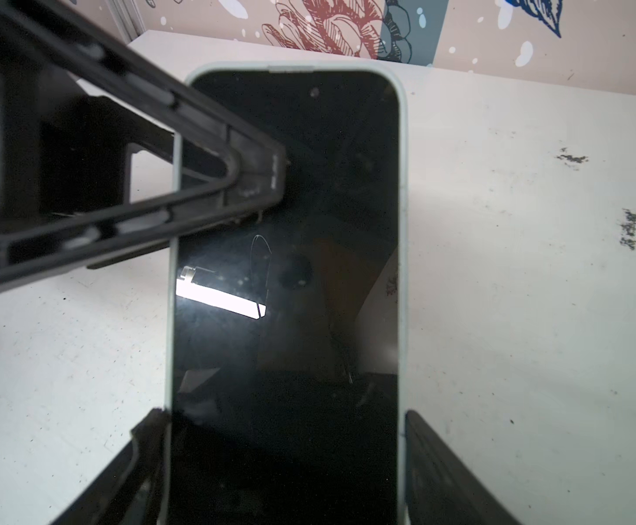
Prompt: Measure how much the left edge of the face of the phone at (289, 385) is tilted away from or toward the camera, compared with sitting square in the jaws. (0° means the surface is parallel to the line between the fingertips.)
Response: away from the camera by 2 degrees

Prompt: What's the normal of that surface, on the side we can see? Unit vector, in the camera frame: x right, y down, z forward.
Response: x=0.08, y=-0.06, z=-0.99

